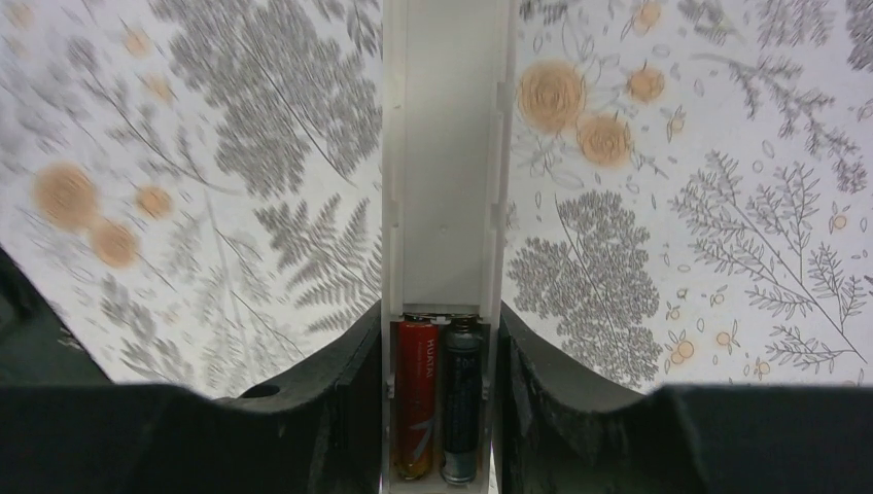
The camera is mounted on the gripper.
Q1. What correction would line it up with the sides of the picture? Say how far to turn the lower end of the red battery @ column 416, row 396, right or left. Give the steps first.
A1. Ends: lower column 413, row 479; upper column 418, row 321
Result: Turn it right by 2 deg

